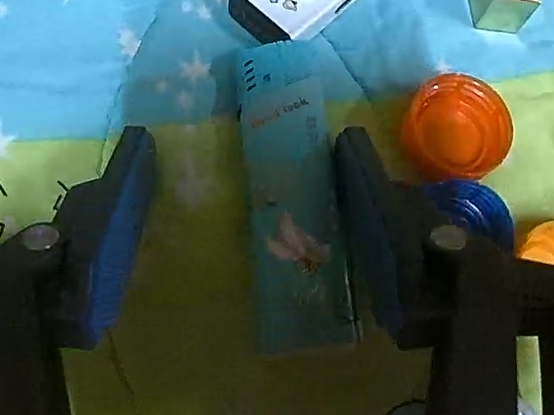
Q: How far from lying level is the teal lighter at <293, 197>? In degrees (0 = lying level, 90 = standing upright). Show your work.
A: Ends: upper <281, 42>; lower <303, 351>
Axis, lower to upper (right, down, forward): [-0.06, -0.97, 0.25]
Up: [0.13, -0.26, -0.96]
Result: 0 degrees
